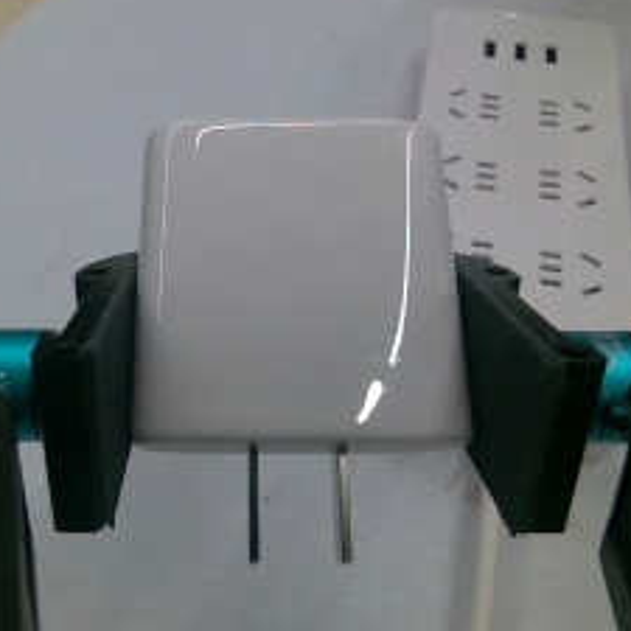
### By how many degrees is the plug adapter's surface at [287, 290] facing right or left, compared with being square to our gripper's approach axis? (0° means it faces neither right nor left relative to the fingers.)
Left by 3°

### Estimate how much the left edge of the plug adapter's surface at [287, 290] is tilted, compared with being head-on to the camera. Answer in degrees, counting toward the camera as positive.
2

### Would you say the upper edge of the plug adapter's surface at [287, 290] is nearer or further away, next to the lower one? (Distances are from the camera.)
Further away

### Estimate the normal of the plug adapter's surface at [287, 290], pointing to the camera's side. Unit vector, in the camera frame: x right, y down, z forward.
x=0.08, y=-0.26, z=-0.96

